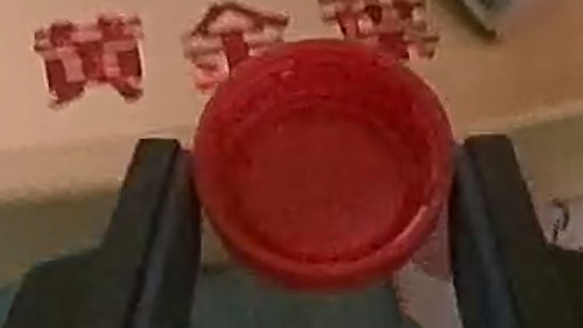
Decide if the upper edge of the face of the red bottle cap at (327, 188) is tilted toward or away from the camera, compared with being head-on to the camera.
Away from the camera.
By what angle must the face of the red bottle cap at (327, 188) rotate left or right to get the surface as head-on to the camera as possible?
Turn it left by 7°.
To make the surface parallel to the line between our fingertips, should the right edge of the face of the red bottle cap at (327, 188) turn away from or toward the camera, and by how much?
Turn it toward the camera by 6°.
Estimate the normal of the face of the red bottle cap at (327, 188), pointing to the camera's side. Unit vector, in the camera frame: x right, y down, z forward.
(0.09, -0.30, -0.95)
